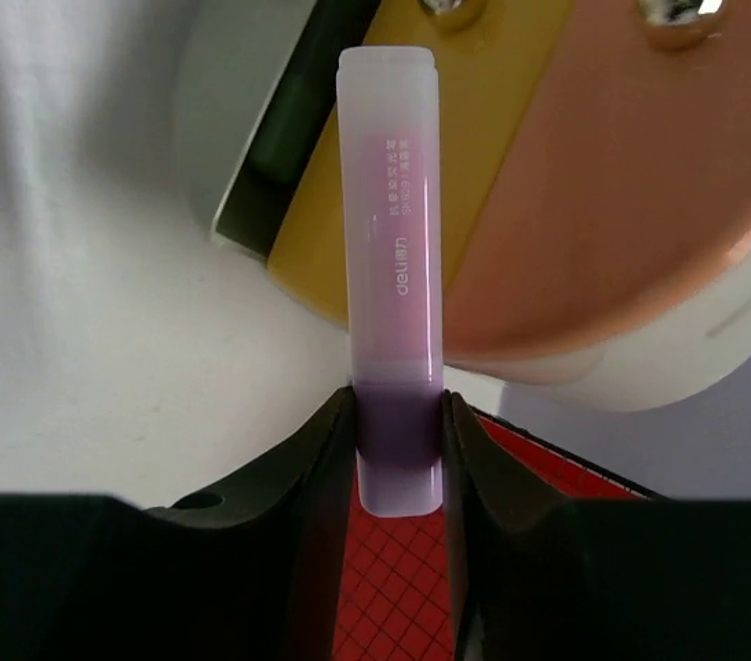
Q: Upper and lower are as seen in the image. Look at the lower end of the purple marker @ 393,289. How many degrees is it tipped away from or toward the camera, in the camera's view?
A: 6° away from the camera
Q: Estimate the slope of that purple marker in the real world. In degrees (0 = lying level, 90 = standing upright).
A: 15°
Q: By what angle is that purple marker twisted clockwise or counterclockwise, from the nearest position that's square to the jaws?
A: 3° counterclockwise
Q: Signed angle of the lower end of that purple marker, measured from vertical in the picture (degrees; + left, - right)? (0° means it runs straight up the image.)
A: -2
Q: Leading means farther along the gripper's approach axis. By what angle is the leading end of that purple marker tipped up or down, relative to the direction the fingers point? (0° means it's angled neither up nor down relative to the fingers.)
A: 49° up
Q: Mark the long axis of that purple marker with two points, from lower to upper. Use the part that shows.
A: 401,515 and 384,47
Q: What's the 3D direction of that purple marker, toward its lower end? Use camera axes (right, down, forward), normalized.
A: [0.04, 0.99, 0.16]
